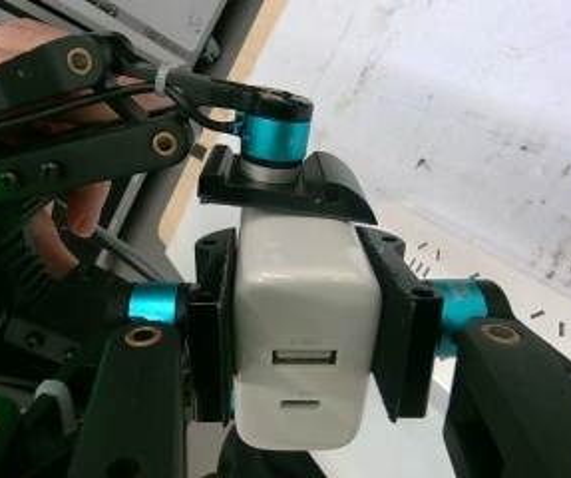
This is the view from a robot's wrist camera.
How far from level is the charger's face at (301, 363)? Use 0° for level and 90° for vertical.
62°
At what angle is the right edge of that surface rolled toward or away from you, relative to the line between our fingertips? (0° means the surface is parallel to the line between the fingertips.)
Away by 2°
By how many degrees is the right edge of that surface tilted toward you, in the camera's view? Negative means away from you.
-10
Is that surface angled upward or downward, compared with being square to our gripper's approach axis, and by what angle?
Down by 5°
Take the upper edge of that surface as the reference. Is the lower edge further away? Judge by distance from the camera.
Yes
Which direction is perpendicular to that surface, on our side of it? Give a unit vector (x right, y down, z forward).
[0.11, 0.39, -0.91]
